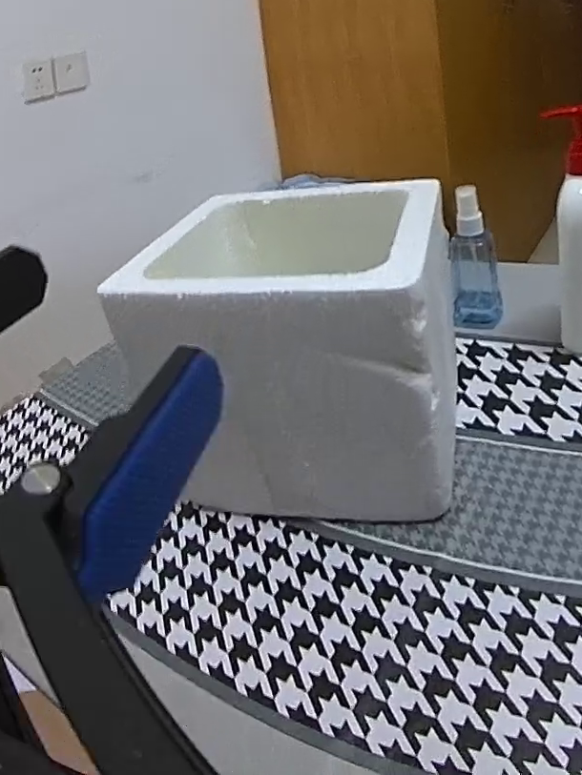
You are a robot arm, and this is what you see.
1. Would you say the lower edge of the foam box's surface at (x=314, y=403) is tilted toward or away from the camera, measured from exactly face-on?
Away
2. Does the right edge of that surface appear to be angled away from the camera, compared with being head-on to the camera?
No
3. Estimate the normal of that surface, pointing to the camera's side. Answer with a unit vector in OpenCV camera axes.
[-0.26, 0.58, -0.77]
